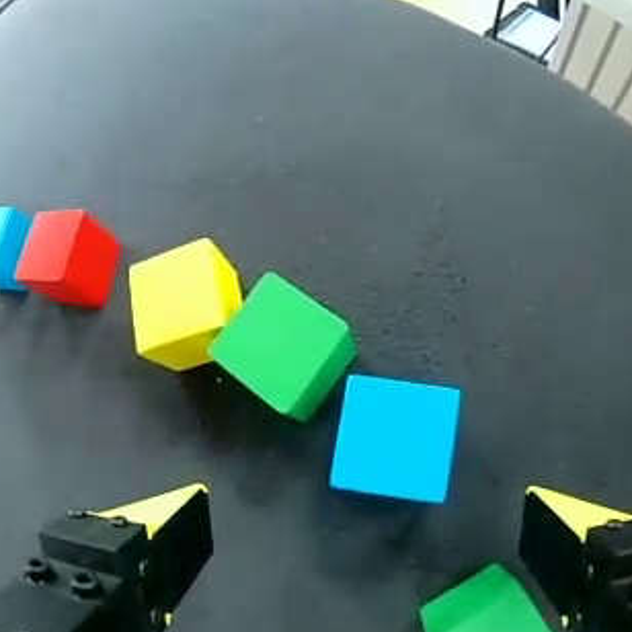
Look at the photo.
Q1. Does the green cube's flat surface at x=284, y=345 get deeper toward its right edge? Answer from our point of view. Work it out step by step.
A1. Normal (right, down, forward): [-0.16, -0.31, -0.94]
Result: Nope.

